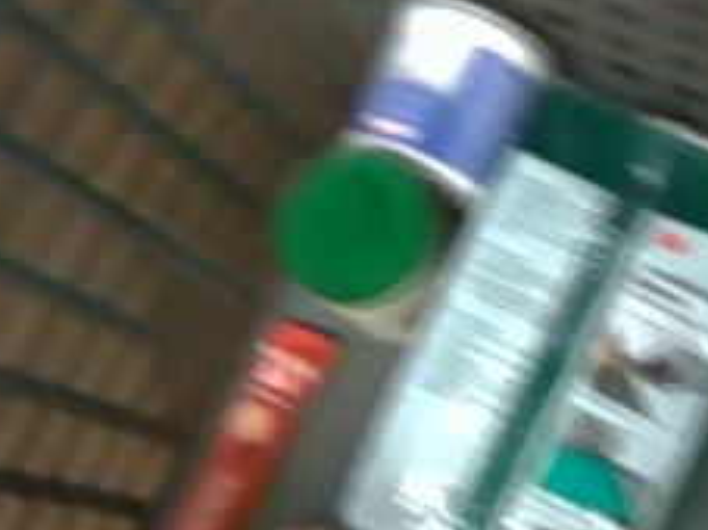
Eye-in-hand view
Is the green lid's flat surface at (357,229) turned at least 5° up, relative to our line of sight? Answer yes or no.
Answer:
Yes.
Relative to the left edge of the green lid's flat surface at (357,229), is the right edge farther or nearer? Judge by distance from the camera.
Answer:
Nearer.
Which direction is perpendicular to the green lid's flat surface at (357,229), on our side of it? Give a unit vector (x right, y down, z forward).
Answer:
(-0.29, -0.19, -0.94)
